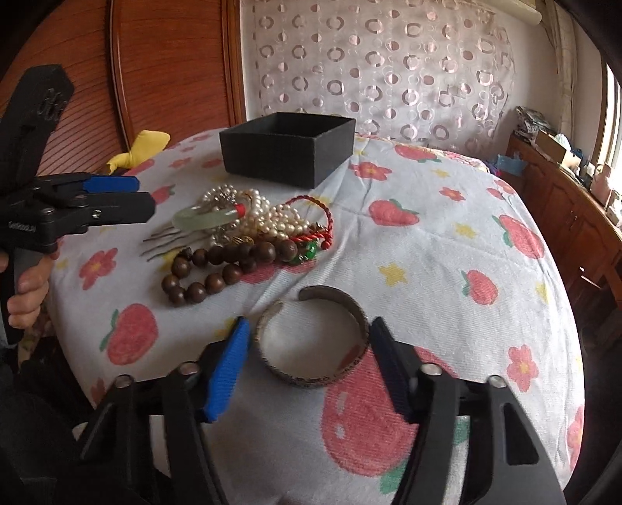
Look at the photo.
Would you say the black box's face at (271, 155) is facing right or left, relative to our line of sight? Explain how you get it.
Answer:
Normal (right, down, forward): [-0.42, 0.63, -0.66]
Result: Left.
